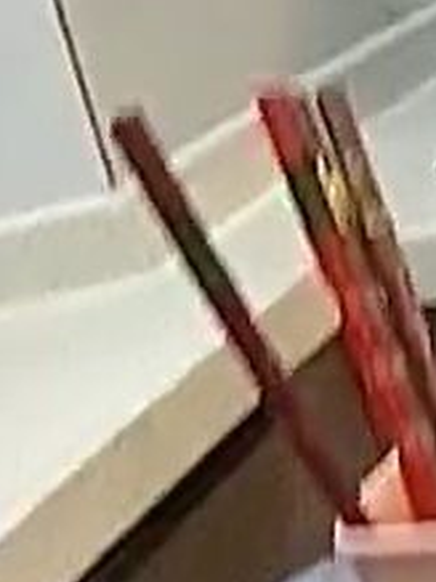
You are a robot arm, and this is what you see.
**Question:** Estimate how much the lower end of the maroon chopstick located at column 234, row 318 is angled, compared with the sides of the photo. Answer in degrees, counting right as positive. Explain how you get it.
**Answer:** Ends: lower column 352, row 523; upper column 121, row 112
Result: 29

